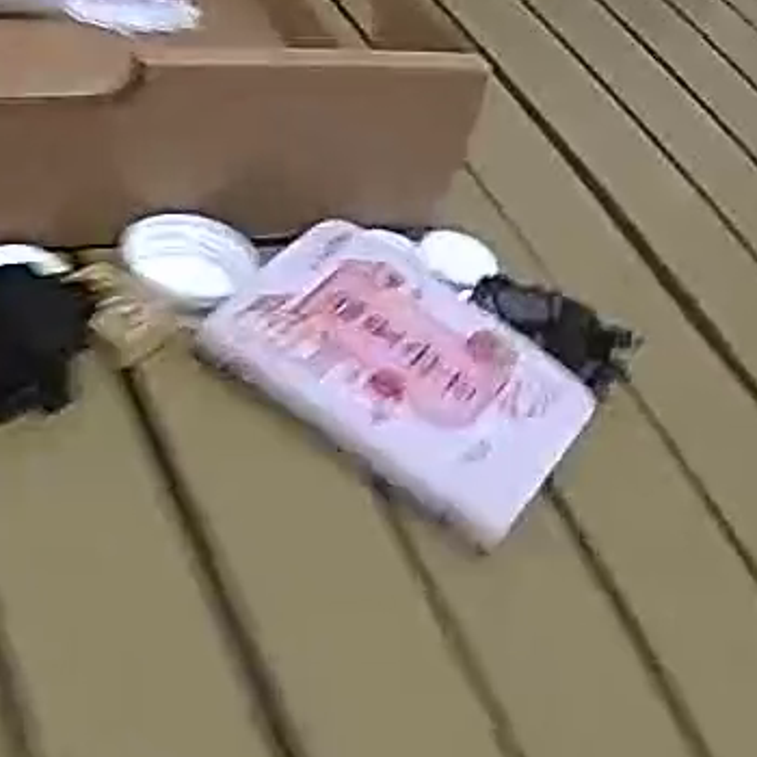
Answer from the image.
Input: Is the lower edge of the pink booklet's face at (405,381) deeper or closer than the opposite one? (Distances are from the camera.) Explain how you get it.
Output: Normal (right, down, forward): [0.30, -0.64, -0.71]
Result: closer
